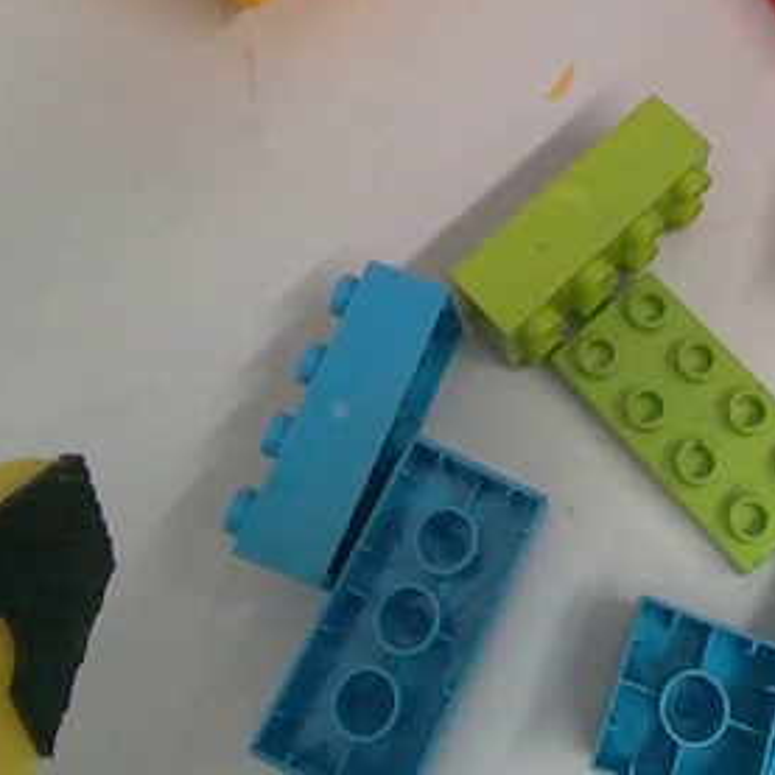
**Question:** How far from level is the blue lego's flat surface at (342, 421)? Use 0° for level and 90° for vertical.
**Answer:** 2°

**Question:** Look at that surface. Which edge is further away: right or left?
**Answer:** Left

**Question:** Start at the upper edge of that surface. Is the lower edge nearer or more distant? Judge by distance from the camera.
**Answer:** Nearer

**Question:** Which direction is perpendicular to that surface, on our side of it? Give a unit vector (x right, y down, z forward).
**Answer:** (-0.18, -0.24, -0.95)

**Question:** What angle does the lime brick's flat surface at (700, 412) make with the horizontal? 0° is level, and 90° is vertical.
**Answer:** 1°

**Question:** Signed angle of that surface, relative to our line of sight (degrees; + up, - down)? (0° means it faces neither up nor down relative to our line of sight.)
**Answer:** 12

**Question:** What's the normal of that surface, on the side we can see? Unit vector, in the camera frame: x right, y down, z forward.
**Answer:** (-0.17, -0.23, -0.96)

